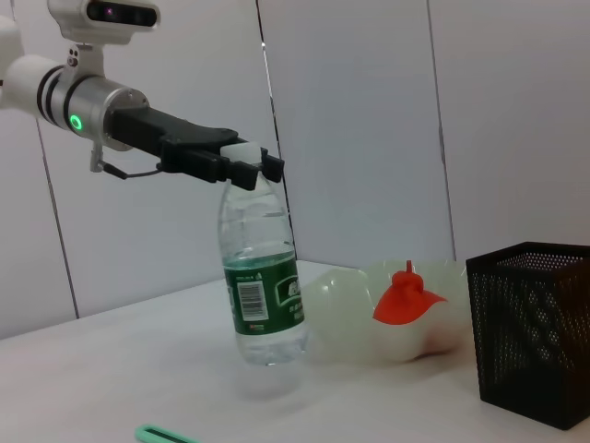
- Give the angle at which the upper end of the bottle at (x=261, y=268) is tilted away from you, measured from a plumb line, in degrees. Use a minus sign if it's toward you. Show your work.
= Ends: upper (x=243, y=175); lower (x=278, y=363)
Axis, lower to upper (right, down, forward): (-0.18, -0.98, -0.03)
Up: (-0.15, -0.98, -0.13)
Result: 6
